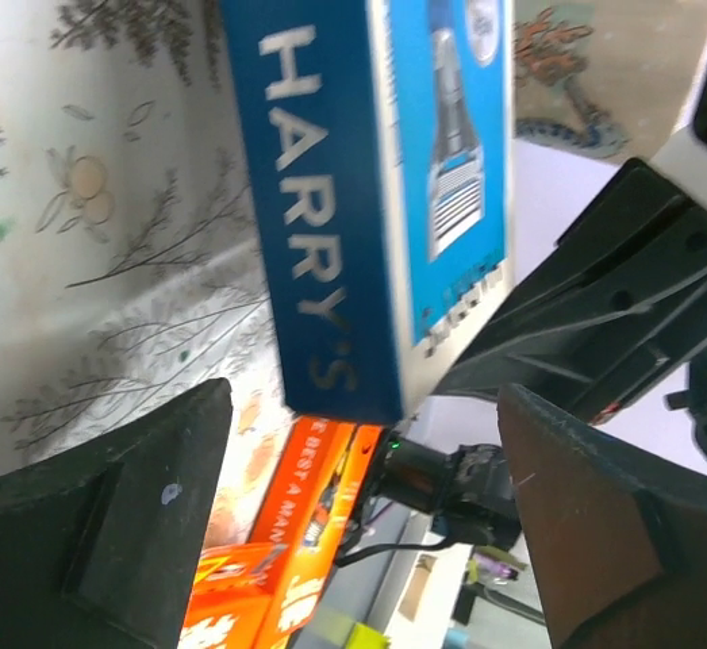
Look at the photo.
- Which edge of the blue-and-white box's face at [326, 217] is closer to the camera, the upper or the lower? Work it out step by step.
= Normal (right, down, forward): (-0.28, 0.37, -0.89)
Result: upper
